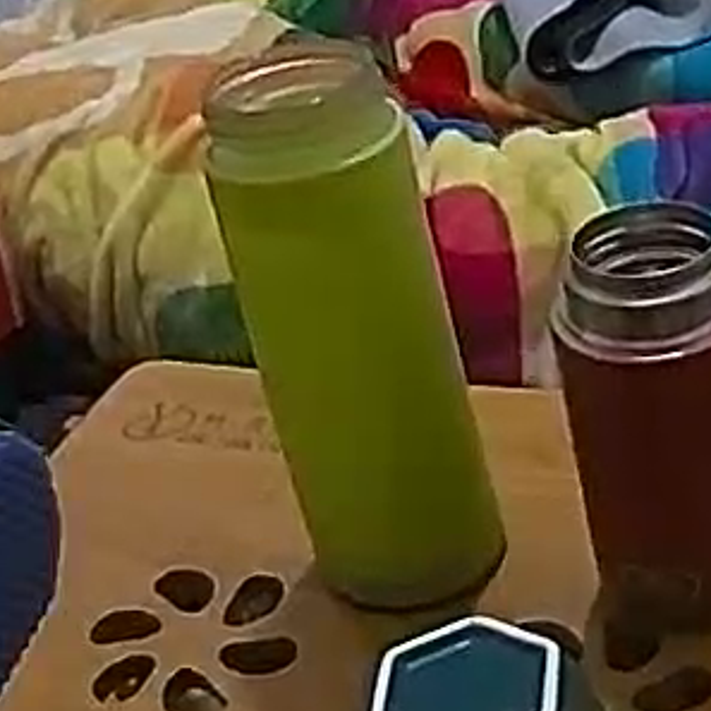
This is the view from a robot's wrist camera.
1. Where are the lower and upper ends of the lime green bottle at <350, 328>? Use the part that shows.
<428, 606> and <281, 47>
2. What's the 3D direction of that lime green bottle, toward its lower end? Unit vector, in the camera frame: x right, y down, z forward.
[0.22, 0.84, 0.50]
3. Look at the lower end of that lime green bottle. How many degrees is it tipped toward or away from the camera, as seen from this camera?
away from the camera by 30 deg
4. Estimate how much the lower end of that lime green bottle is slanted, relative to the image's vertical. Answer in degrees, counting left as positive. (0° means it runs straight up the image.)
-15
